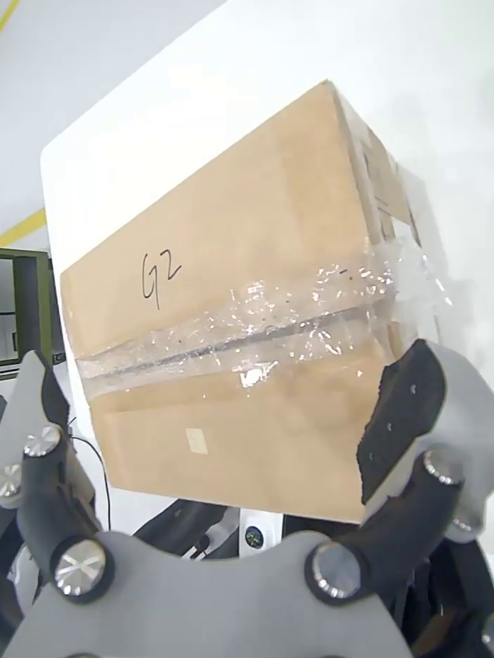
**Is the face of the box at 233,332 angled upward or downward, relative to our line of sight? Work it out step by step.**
Normal (right, down, forward): x=-0.57, y=0.14, z=-0.81
Result: down

